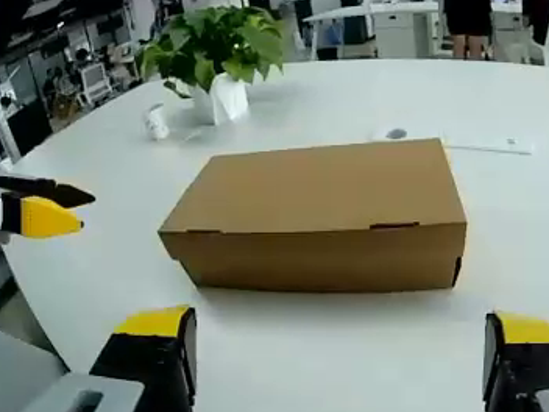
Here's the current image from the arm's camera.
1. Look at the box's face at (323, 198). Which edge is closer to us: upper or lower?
Lower.
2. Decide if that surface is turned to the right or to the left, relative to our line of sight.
Left.
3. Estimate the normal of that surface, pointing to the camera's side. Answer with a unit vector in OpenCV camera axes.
(-0.25, -0.78, -0.57)
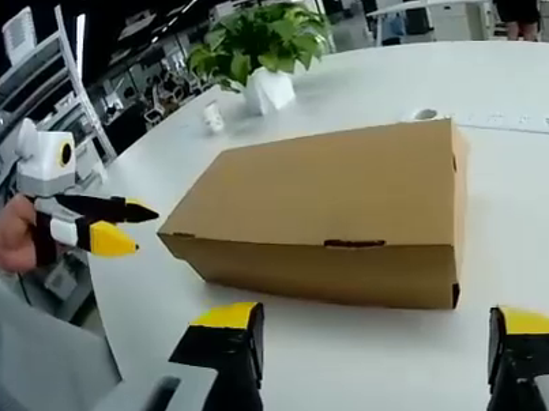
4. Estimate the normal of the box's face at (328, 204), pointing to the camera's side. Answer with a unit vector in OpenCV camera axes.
(-0.44, -0.72, -0.54)
